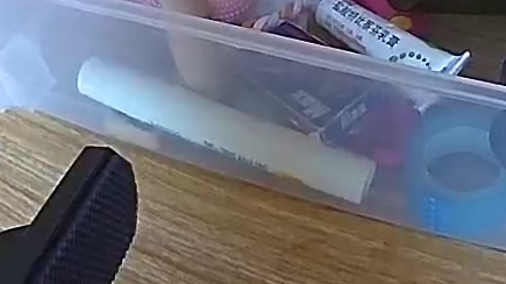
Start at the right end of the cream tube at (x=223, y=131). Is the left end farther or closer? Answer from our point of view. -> farther
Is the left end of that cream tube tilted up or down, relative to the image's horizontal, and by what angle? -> 21° up
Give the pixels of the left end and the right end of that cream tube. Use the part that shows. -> (x=79, y=72) and (x=370, y=184)
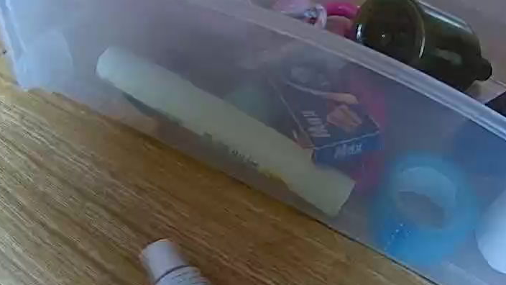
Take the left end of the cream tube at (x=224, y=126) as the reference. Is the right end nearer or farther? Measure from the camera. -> nearer
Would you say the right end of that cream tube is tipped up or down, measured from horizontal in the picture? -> down
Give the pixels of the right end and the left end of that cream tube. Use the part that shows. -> (x=346, y=201) and (x=101, y=55)
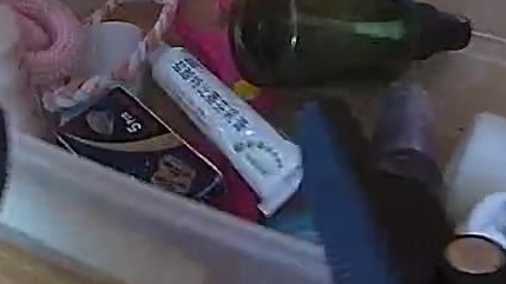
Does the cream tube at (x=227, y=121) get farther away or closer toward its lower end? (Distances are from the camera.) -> closer
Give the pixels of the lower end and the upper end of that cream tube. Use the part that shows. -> (x=295, y=193) and (x=159, y=49)
